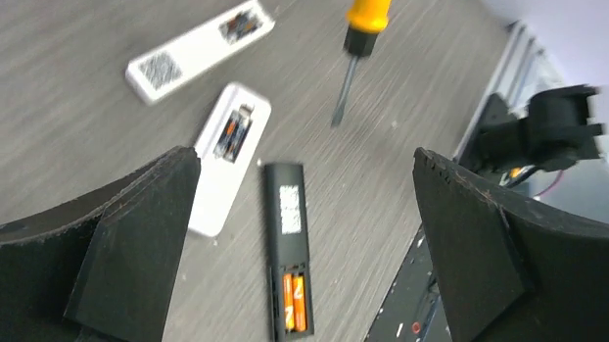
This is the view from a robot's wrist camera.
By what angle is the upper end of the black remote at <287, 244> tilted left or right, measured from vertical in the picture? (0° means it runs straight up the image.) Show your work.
Ends: upper <279, 161>; lower <296, 340>
Result: 5 degrees left
